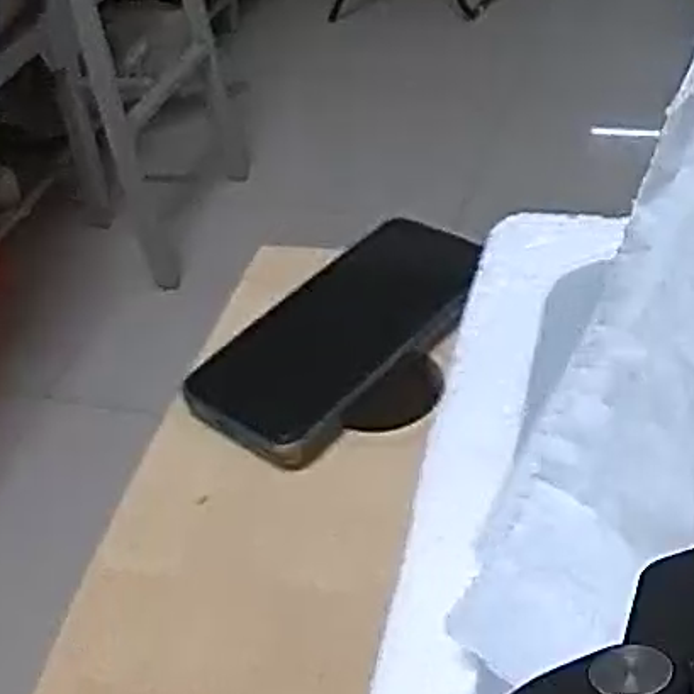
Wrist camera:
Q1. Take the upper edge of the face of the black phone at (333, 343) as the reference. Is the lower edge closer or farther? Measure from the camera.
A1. Closer.

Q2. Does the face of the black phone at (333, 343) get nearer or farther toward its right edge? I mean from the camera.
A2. Nearer.

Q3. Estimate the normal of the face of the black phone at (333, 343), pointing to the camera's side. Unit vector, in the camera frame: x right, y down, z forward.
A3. x=-0.15, y=-0.76, z=-0.63

